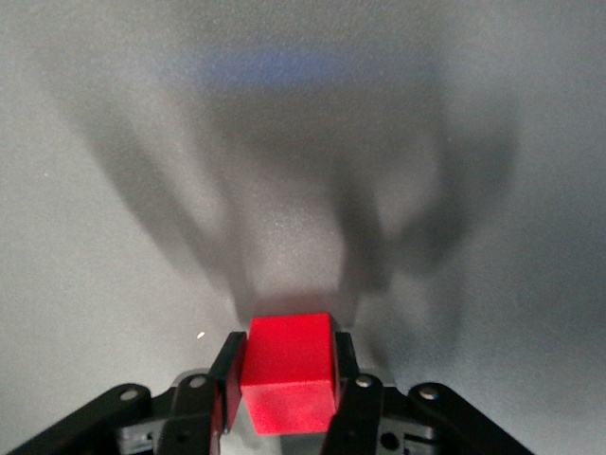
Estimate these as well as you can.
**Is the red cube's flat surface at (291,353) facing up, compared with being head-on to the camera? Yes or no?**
Yes

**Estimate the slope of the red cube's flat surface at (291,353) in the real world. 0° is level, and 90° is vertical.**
86°

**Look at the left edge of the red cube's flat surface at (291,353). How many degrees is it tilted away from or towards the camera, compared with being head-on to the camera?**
6° away

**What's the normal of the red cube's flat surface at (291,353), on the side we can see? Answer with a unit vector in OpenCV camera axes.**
x=-0.06, y=-0.82, z=-0.57

